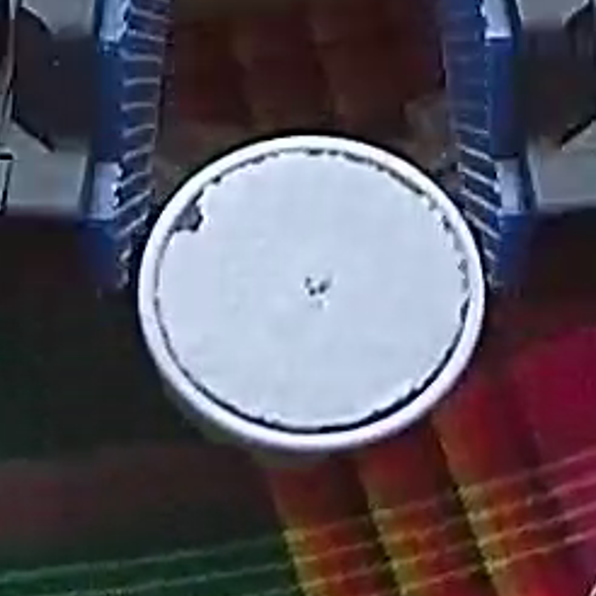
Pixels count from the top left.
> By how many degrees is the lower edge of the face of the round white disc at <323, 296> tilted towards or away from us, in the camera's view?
Towards by 8°
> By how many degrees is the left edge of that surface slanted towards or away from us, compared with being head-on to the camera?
Towards by 6°
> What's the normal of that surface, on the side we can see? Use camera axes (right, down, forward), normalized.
(0.08, -0.13, -0.99)
